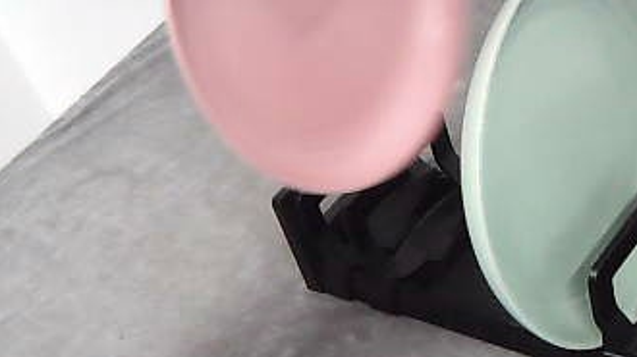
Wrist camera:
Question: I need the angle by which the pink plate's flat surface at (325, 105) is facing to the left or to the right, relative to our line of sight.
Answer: left by 21 degrees

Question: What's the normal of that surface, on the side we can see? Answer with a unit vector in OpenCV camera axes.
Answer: x=-0.37, y=-0.07, z=-0.93

